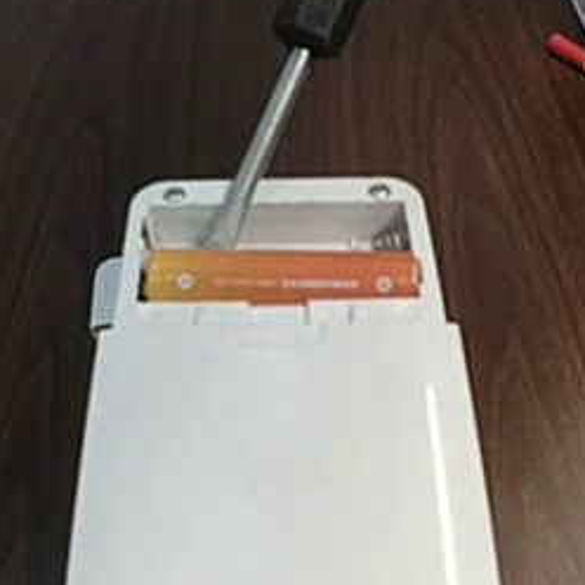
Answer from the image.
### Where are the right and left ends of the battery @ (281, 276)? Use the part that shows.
(418, 277) and (144, 276)

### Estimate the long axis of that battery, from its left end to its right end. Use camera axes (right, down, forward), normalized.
[1.00, 0.00, 0.03]

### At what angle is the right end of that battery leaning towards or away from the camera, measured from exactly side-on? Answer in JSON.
{"direction": "away", "degrees": 1}

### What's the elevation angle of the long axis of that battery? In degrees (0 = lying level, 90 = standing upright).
7°.

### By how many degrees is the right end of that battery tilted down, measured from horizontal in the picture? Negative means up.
0

